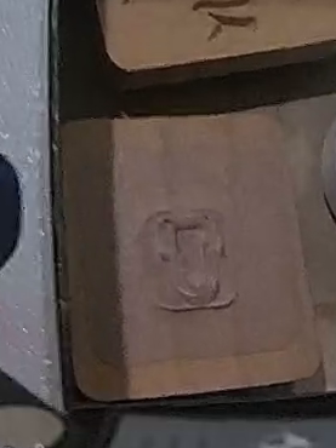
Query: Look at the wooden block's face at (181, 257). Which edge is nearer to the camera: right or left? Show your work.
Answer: Normal (right, down, forward): [0.15, -0.22, -0.96]
Result: the left edge
